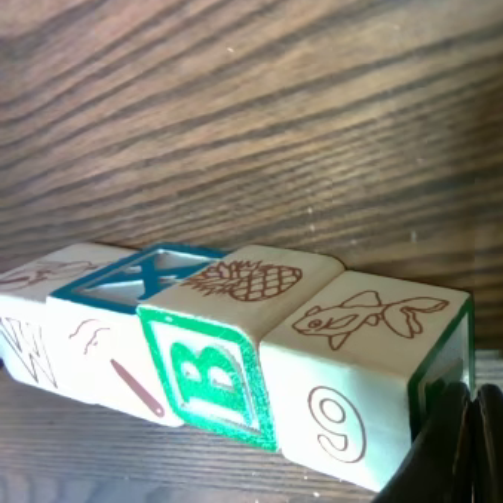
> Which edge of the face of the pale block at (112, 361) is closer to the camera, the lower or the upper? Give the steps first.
Normal (right, down, forward): (-0.68, 0.35, -0.64)
Result: Upper
